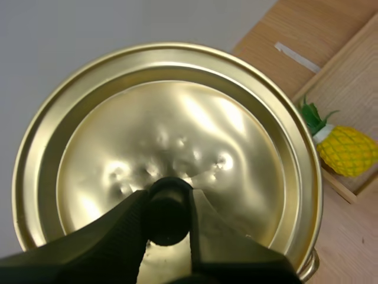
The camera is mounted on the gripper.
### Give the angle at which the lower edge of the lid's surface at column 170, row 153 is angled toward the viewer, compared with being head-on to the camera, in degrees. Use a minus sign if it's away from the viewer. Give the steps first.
Normal (right, down, forward): (-0.01, 0.07, -1.00)
Result: -7

